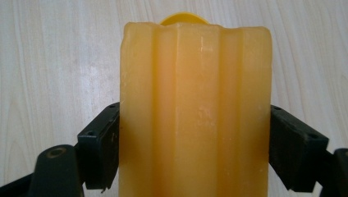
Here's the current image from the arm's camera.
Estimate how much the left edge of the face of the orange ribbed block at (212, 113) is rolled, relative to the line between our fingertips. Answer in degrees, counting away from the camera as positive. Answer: -4
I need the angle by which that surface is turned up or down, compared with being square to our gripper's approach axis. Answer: up by 18°
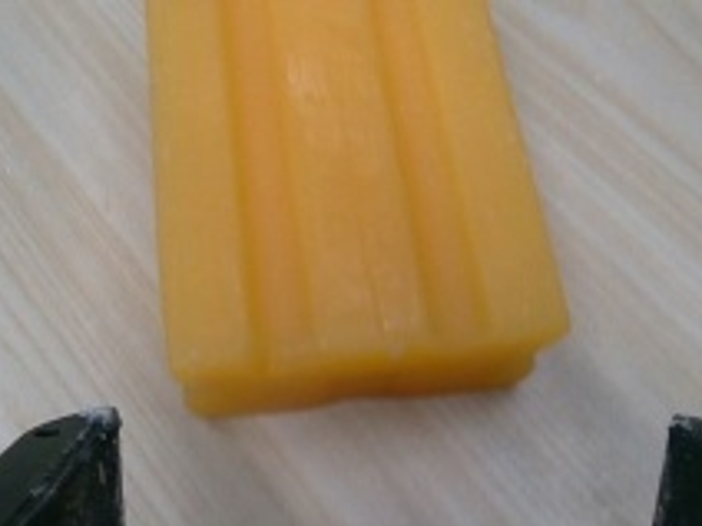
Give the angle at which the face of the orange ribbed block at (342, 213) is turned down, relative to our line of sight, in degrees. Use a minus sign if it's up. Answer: -31
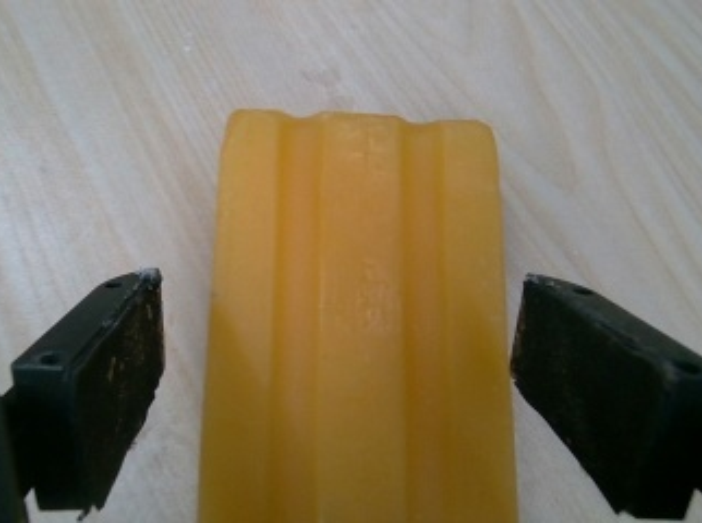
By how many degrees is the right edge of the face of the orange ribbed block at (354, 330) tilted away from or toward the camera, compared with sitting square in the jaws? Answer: away by 3°
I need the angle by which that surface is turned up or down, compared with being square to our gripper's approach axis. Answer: up by 28°
